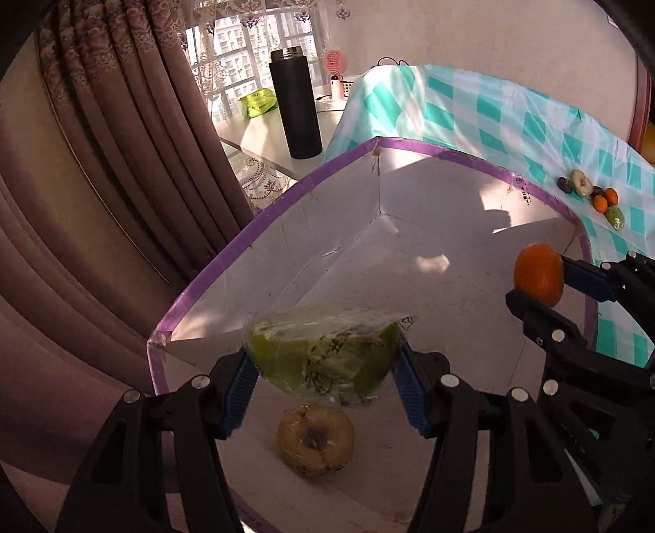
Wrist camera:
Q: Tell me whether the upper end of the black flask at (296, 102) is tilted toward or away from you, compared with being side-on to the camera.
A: toward
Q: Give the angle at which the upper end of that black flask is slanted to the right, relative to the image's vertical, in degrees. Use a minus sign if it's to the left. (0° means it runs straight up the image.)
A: -12
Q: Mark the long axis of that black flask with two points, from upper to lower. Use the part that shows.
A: (285, 48) and (308, 158)
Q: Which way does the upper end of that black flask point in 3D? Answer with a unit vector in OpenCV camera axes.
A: x=-0.14, y=-0.64, z=-0.76
